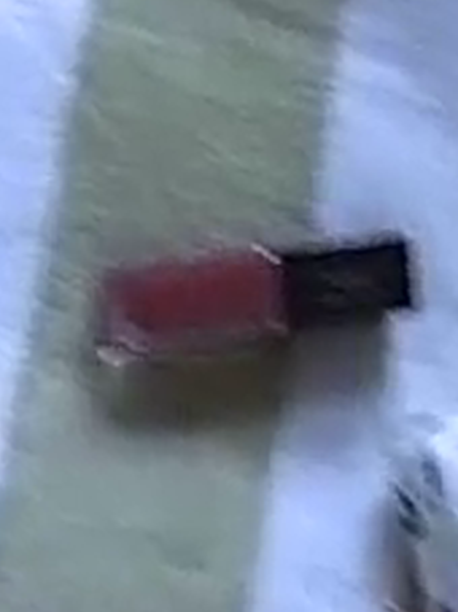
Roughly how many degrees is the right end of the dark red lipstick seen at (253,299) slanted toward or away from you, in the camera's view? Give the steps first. Ends: right (416,272); left (90,324)
Axis, left to right (right, down, forward): x=0.95, y=-0.13, z=0.28
Result: Away by 17°
